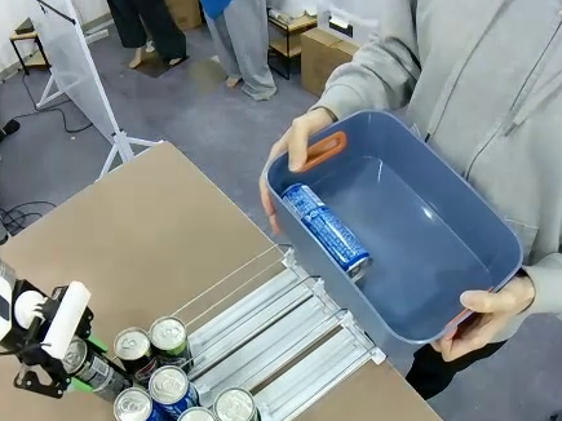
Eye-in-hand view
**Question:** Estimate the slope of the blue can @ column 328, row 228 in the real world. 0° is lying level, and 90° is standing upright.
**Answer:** 3 degrees.

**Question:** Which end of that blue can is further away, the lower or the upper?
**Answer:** Upper.

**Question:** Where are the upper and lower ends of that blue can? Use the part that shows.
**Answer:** column 289, row 186 and column 366, row 271

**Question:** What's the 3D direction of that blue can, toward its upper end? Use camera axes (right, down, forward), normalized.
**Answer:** [-0.58, -0.66, 0.47]

